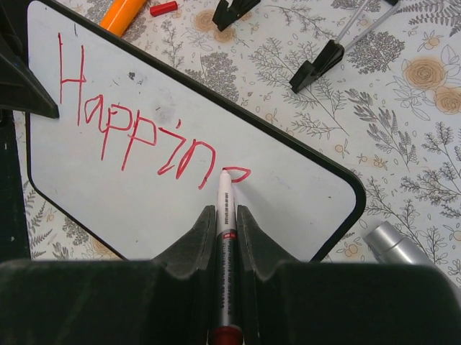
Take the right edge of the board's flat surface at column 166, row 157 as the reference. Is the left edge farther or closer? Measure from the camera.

farther

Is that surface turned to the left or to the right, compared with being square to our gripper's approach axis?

to the left

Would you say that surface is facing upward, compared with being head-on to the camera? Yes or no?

no

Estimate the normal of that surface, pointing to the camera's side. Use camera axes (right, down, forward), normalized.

[-0.42, 0.35, -0.84]

